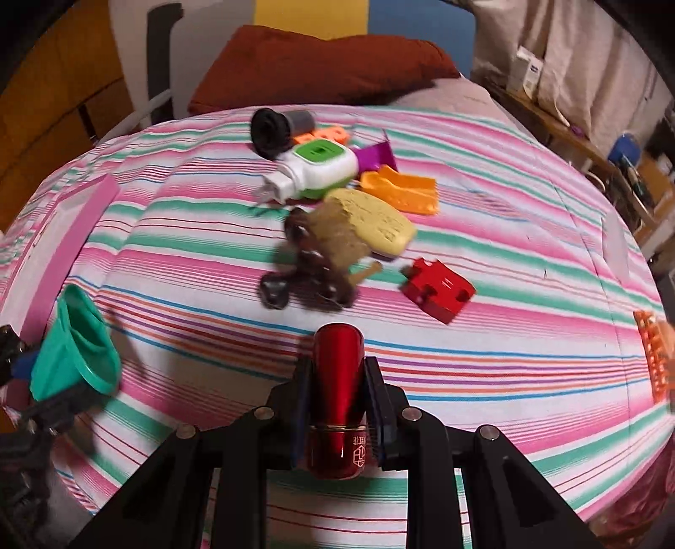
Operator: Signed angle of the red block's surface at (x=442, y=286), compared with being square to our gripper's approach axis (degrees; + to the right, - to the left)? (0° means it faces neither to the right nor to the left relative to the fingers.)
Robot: 3
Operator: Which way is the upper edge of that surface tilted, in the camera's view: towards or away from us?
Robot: Away from us
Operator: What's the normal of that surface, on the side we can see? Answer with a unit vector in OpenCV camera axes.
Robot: (0.04, -0.57, -0.82)
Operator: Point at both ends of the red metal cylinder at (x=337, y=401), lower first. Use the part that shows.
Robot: (x=336, y=479) and (x=338, y=323)
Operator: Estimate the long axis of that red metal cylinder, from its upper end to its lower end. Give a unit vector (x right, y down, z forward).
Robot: (-0.01, 0.84, -0.54)
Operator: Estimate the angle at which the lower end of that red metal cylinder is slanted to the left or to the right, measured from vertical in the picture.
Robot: To the left by 1 deg
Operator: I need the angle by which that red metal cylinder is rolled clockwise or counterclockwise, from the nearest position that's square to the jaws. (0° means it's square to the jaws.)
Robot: Clockwise by 1 deg
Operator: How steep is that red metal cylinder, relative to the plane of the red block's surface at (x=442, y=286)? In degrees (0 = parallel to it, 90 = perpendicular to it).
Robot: 2 deg
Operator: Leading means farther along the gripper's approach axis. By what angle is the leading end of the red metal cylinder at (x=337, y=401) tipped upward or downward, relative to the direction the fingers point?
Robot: Upward by 47 deg
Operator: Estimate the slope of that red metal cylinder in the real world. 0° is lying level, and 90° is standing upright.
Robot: 1 deg
